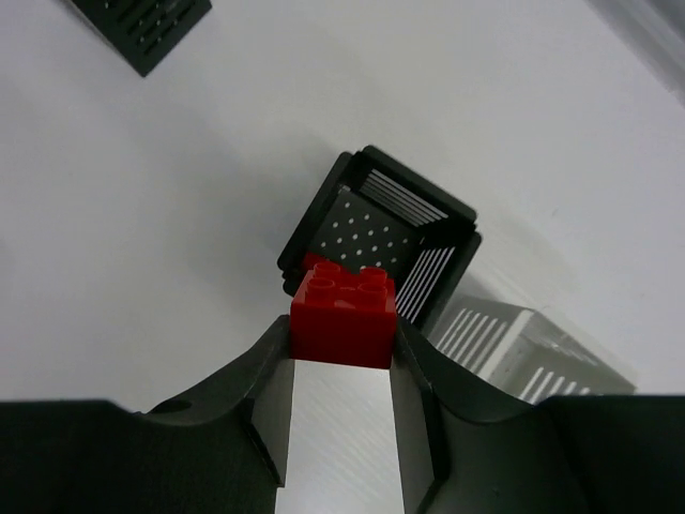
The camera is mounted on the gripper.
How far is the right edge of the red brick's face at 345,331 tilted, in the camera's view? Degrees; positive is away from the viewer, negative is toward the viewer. -6
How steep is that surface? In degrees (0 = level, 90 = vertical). 22°
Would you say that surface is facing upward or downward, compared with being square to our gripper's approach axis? upward
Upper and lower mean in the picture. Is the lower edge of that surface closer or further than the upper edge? further
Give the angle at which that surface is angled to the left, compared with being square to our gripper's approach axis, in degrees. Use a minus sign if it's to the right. 6
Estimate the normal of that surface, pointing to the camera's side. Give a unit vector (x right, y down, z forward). [-0.10, 0.33, -0.94]
